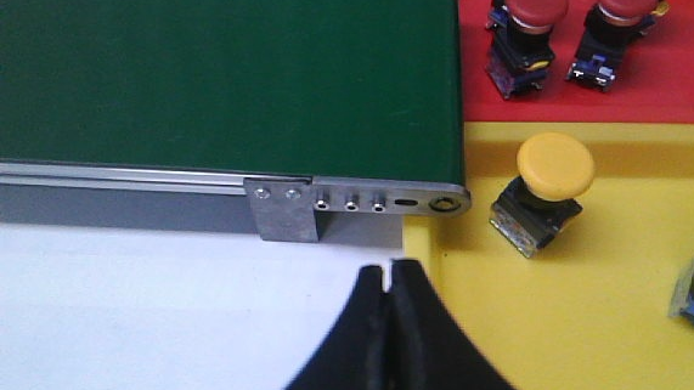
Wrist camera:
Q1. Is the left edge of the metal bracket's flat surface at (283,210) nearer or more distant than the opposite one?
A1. More distant

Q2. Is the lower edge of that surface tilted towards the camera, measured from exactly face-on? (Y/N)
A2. N

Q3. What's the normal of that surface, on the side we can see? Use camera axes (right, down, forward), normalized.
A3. x=-0.09, y=0.88, z=-0.48

